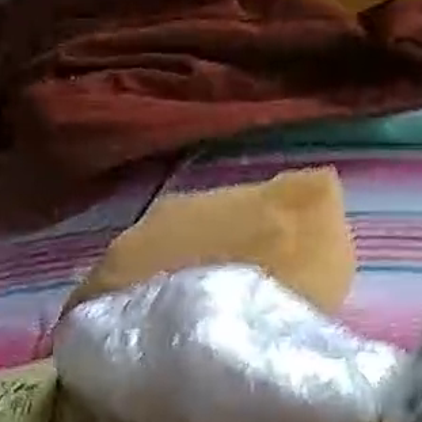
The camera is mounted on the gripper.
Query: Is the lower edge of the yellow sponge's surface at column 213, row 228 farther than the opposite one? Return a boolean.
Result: False
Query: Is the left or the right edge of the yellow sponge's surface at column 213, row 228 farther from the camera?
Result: Left
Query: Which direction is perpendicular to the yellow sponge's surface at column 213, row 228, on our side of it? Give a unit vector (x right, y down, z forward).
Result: (-0.32, -0.78, -0.53)
